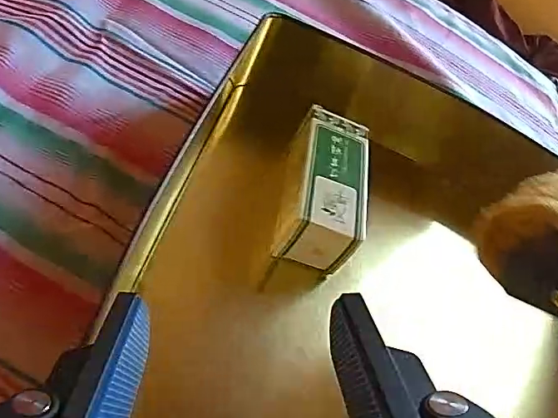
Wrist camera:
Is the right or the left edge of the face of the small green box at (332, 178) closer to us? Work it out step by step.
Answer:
Normal (right, down, forward): (0.31, -0.47, -0.82)
Result: The left edge
